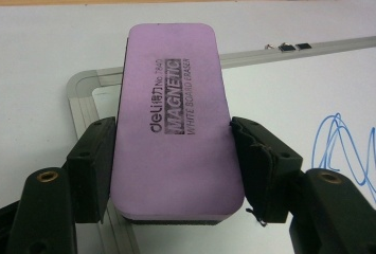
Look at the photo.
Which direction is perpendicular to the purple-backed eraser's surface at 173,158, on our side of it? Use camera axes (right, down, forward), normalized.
[0.15, -0.45, -0.88]

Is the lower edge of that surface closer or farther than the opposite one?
closer

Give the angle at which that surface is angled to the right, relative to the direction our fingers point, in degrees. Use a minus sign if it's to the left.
0

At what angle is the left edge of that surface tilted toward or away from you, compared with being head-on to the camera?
6° toward

